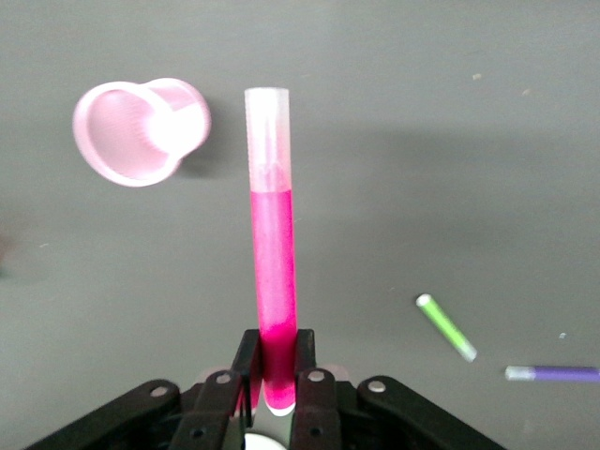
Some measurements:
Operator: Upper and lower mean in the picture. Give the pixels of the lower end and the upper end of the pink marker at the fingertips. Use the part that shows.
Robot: 282,415 and 267,88
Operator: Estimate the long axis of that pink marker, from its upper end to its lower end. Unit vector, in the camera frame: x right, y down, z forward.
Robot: x=0.03, y=0.98, z=0.20
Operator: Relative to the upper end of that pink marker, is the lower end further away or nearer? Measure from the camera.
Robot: further away
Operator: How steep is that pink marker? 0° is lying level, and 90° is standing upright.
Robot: 13°
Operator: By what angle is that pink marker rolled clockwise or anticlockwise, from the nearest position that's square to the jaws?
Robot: 0°
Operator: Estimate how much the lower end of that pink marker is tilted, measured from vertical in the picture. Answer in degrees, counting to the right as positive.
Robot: 3
